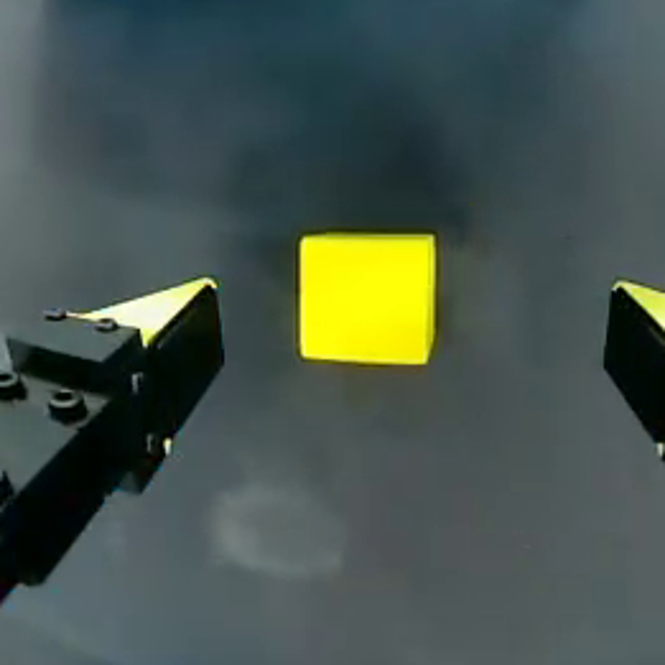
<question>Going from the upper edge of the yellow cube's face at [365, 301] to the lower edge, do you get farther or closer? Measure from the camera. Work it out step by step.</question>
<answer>Normal (right, down, forward): (-0.23, 0.20, -0.95)
Result: Farther.</answer>
